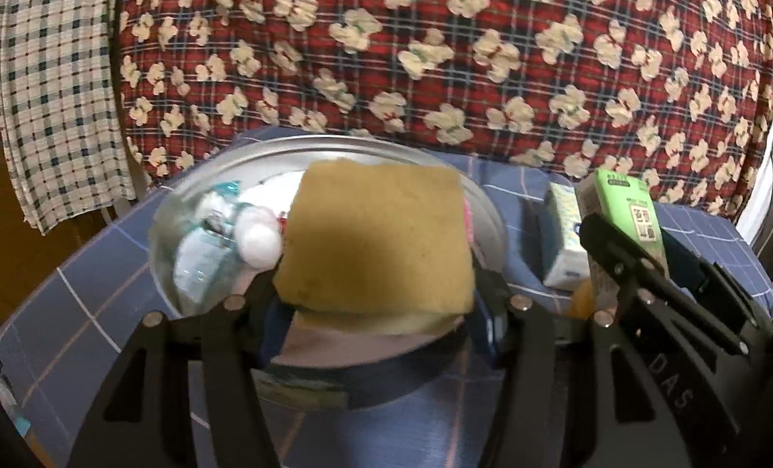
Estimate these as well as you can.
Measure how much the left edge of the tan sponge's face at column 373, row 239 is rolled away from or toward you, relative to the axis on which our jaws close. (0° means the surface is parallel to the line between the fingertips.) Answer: toward by 2 degrees
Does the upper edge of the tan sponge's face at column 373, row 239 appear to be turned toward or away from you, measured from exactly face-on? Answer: away
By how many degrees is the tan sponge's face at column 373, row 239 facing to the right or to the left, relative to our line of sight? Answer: right by 2 degrees
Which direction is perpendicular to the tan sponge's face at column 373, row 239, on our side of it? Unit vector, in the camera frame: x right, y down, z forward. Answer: x=0.07, y=-0.46, z=-0.89
